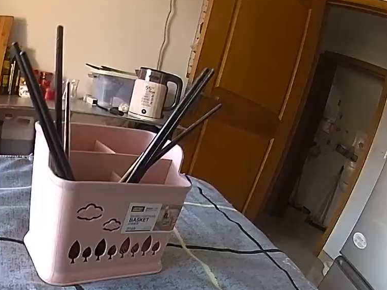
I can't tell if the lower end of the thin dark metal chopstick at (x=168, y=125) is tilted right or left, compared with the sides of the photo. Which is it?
Left.
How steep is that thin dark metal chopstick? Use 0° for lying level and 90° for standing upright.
69 degrees.
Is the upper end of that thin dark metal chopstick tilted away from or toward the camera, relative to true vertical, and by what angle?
7 degrees away.
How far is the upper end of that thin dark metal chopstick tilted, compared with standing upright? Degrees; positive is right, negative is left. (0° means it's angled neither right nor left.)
20
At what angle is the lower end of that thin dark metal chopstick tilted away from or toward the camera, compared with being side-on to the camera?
1 degree away.
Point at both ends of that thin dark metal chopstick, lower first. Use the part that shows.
(x=125, y=184) and (x=212, y=69)
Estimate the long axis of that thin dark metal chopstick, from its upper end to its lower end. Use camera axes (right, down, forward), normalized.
x=-0.61, y=0.79, z=0.01
